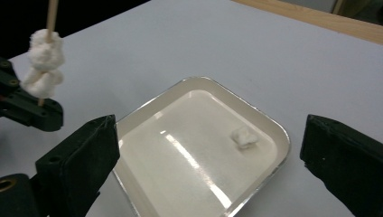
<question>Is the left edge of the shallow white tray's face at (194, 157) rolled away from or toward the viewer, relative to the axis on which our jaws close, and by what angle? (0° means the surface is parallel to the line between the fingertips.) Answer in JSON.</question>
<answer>{"direction": "away", "degrees": 9}</answer>
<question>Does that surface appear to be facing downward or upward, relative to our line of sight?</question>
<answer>Up.</answer>
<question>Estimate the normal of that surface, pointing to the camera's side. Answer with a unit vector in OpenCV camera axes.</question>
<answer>x=-0.15, y=-0.65, z=-0.75</answer>
